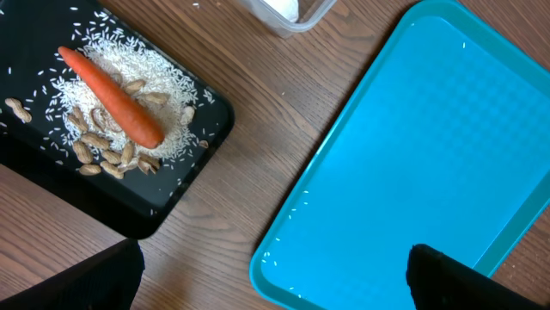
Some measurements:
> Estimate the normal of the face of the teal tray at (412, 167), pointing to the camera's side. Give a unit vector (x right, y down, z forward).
(0.08, 0.20, -0.98)
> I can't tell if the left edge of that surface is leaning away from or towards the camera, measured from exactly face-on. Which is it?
Towards.
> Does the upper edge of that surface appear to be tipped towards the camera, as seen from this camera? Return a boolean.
True
